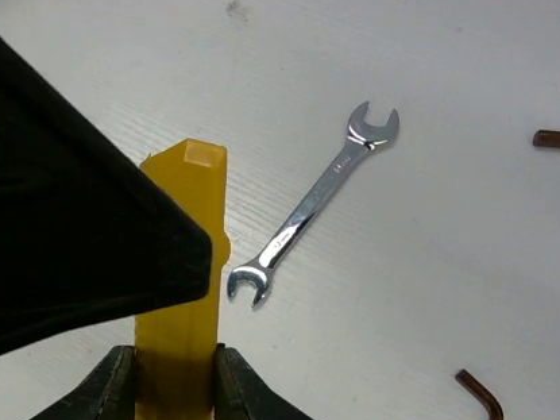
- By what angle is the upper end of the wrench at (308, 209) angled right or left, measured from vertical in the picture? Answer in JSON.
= {"direction": "right", "degrees": 38}
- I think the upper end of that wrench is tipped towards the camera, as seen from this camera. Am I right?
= no
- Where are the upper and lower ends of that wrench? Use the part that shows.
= (389, 105) and (235, 302)
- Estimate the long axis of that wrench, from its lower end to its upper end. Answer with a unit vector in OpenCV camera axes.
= [0.59, -0.76, 0.29]
